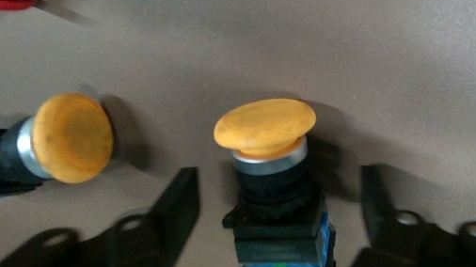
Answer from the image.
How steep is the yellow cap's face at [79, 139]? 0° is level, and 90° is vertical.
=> 89 deg
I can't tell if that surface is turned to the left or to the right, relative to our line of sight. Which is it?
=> right
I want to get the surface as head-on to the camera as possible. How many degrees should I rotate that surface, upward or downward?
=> turn it down by 13 deg
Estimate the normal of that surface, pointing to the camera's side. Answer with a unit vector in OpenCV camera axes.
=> x=0.88, y=-0.21, z=-0.43
